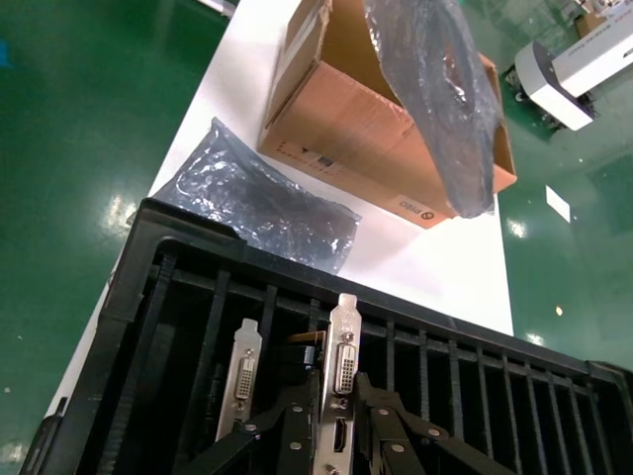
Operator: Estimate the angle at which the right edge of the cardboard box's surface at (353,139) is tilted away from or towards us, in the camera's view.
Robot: 6° towards us.
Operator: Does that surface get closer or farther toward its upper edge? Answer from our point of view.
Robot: Closer.
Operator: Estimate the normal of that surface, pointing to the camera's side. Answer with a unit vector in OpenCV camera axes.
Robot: (-0.12, 0.86, -0.49)
